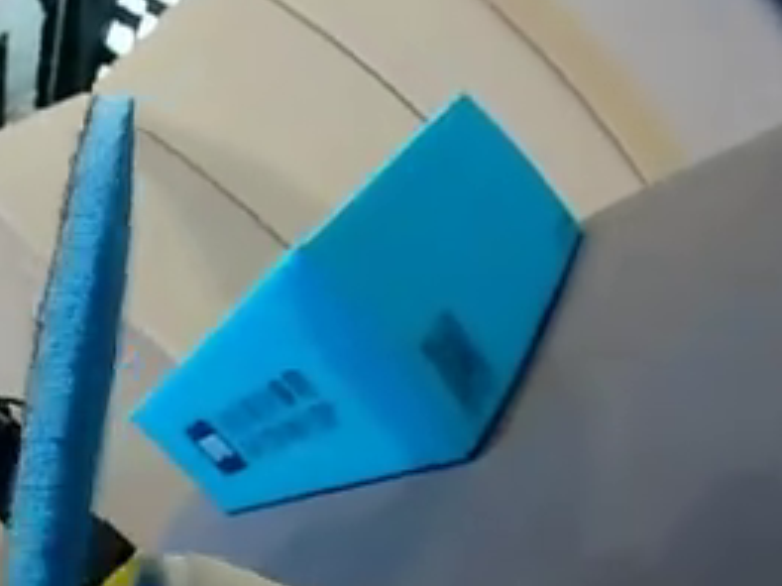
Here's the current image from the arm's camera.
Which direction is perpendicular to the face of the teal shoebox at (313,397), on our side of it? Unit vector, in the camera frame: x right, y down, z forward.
[-0.46, 0.53, -0.72]
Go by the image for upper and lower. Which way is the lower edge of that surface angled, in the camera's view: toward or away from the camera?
away from the camera
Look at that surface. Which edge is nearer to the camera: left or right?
the right edge
